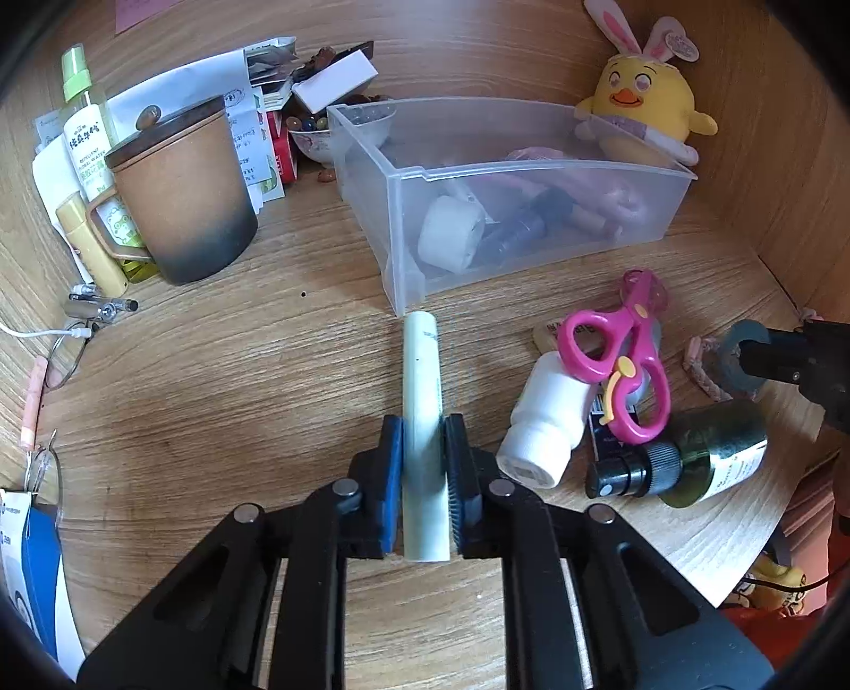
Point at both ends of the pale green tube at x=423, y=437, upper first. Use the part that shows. x=418, y=311 and x=428, y=562
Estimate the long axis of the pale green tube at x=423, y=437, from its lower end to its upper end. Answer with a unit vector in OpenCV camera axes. (-0.04, -0.82, 0.58)
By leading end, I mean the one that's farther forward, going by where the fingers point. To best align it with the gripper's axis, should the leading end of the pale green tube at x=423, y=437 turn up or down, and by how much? Turn it down by 39 degrees
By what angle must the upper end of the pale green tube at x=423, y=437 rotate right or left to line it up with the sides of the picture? Turn it right by 2 degrees
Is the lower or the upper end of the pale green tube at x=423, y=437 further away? Upper
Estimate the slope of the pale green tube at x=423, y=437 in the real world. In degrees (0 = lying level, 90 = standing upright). 1 degree
